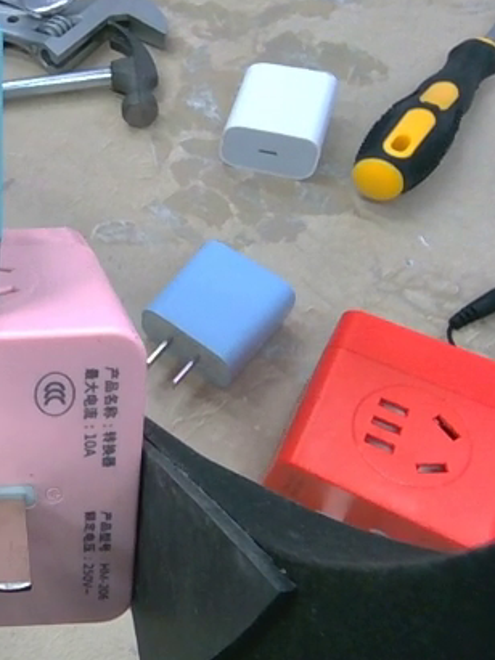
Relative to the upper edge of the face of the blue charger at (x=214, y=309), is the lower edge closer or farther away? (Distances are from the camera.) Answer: closer
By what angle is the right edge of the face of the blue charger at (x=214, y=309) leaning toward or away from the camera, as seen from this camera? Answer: 6° away from the camera
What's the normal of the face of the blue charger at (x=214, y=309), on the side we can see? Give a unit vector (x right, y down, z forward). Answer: [0.13, -0.45, -0.88]
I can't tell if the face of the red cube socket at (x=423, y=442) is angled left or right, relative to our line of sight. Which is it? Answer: right
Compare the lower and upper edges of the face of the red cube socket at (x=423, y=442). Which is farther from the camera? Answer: the upper edge
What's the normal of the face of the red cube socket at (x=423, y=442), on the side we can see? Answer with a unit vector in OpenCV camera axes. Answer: [0.12, -0.46, -0.88]
